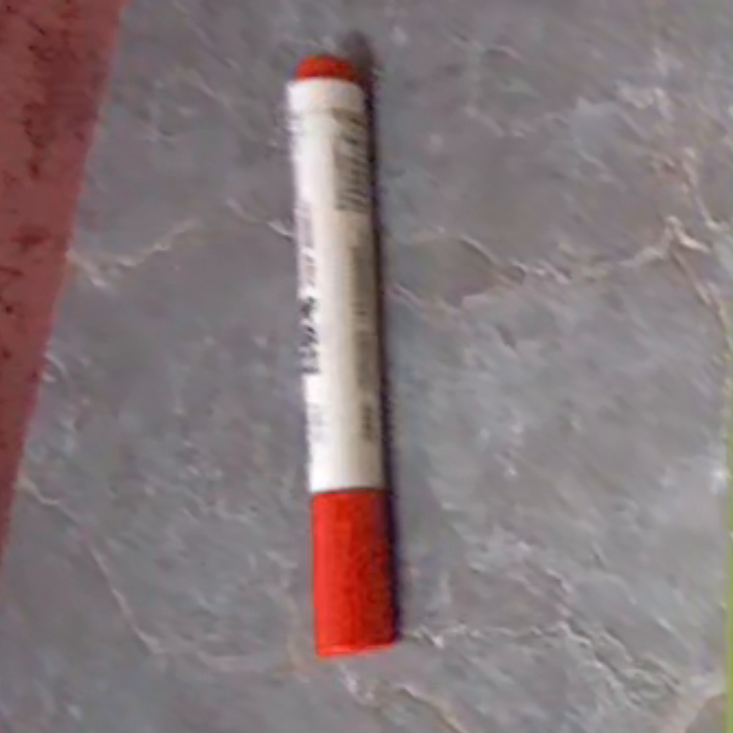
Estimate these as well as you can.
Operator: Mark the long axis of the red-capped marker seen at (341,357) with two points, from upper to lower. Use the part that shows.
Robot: (327,57) and (356,654)
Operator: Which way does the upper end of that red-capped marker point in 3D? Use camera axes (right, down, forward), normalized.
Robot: x=-0.05, y=-0.98, z=0.19
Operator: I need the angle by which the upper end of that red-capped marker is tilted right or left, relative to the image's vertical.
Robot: left by 3 deg
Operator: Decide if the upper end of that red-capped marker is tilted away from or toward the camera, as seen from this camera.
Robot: away
